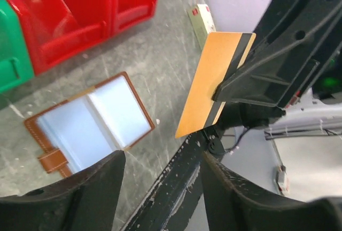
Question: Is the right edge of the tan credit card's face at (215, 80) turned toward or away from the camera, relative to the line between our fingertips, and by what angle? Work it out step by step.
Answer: Normal (right, down, forward): (0.59, 0.53, -0.61)
Line between the fingertips: (1.00, 0.00, -0.02)
Result: 37 deg away from the camera.

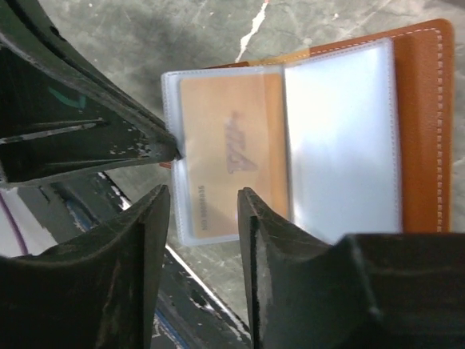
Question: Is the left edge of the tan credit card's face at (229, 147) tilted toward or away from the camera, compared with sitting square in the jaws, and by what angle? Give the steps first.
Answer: Normal (right, down, forward): (0.25, 0.20, -0.95)
Line between the fingertips: (1.00, 0.00, 0.06)
Result: 12 deg toward the camera.

